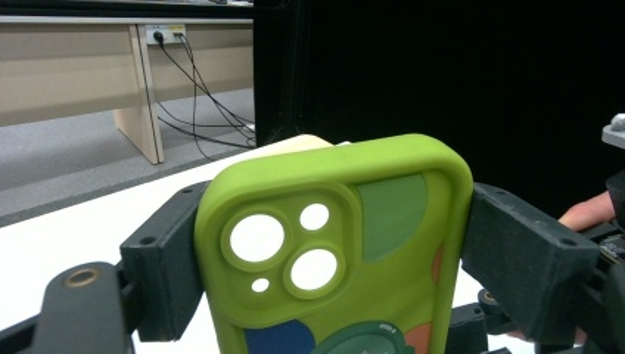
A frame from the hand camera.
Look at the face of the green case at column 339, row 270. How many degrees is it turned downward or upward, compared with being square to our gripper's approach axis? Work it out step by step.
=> Normal (right, down, forward): [0.20, 0.33, -0.92]
Fingers: [0.00, -0.32, 0.95]
Result: Down by 1 deg
